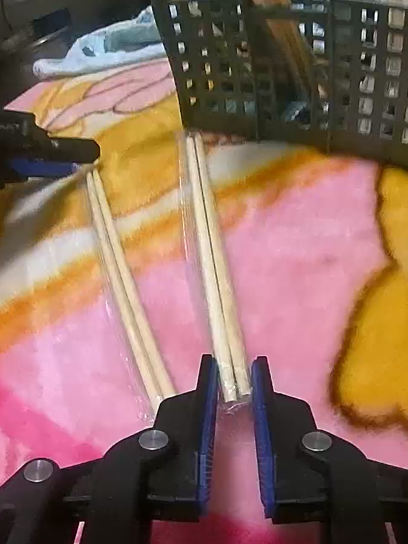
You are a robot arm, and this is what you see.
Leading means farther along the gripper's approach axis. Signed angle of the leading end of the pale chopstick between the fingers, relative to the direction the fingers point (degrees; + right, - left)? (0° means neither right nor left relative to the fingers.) -11
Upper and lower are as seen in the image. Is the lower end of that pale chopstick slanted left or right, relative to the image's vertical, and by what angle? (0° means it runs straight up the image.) 9° right
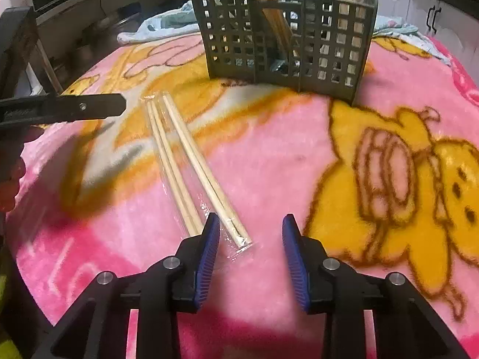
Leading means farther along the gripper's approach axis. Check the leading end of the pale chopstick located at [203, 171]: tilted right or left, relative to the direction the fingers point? left
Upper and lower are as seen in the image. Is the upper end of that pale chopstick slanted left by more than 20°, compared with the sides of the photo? yes
